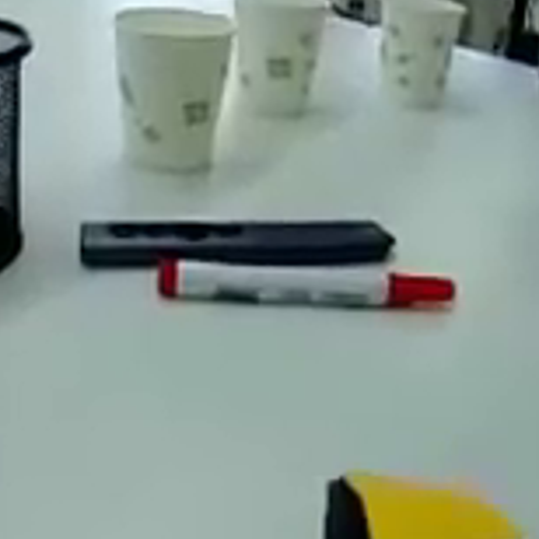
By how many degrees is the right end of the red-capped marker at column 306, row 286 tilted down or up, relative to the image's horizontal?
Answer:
2 degrees down.
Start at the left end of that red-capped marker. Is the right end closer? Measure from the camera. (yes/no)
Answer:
No.
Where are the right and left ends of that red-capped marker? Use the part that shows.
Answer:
column 453, row 290 and column 158, row 279
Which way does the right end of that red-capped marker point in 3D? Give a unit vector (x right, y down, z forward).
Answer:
[0.99, 0.05, 0.16]
